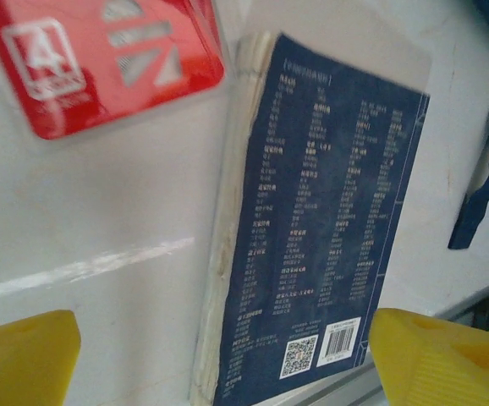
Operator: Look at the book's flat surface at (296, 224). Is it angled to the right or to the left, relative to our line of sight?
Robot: Right.
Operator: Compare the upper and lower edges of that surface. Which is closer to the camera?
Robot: Upper.
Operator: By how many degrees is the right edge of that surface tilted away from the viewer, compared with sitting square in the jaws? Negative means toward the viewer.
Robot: 31
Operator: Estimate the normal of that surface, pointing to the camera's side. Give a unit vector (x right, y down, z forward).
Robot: x=0.56, y=0.25, z=-0.79
